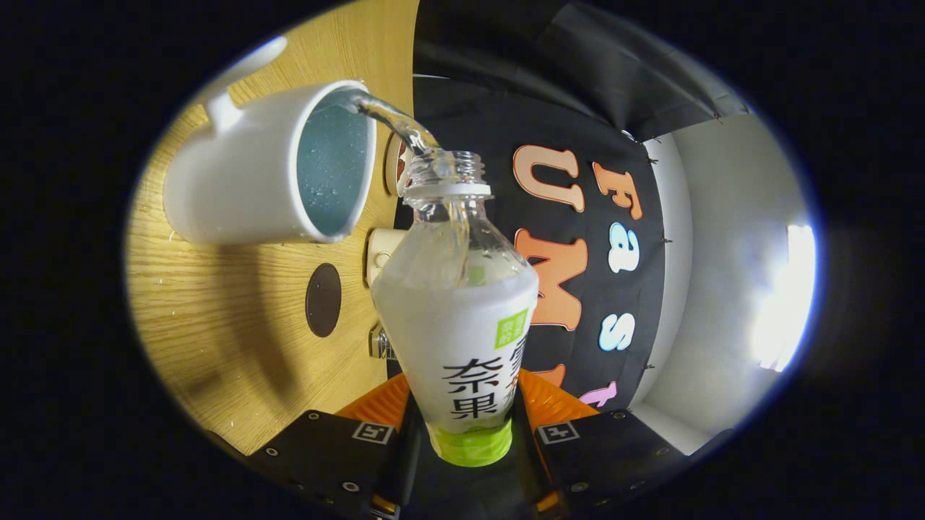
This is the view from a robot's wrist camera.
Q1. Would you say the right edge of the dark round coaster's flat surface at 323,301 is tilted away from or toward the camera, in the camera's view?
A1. away

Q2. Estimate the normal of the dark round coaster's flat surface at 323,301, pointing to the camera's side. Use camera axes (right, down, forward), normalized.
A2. (1.00, 0.06, 0.07)

